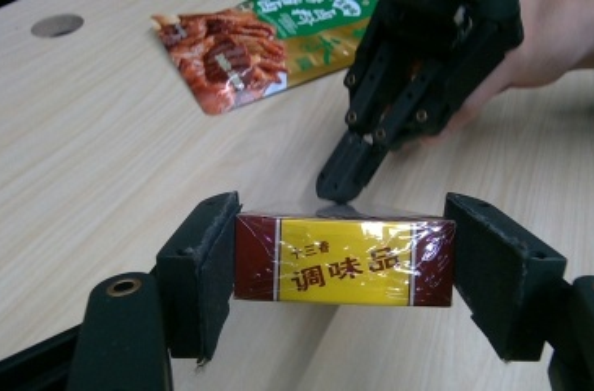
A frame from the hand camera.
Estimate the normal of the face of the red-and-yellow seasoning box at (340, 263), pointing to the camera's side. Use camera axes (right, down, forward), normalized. (-0.11, 0.12, -0.99)
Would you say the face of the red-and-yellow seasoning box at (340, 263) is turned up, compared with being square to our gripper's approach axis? yes
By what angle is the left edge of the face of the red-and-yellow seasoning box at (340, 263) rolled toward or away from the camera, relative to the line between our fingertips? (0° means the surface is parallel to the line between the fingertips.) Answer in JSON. {"direction": "away", "degrees": 4}
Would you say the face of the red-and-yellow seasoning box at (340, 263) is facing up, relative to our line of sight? no
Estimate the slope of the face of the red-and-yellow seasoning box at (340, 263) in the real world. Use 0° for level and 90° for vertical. 44°
